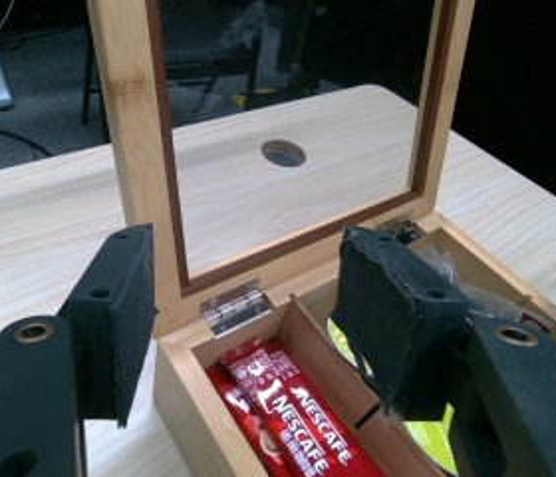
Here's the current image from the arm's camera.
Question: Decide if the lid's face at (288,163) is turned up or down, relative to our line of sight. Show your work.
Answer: Normal (right, down, forward): [0.66, 0.30, -0.68]
Result: Down.

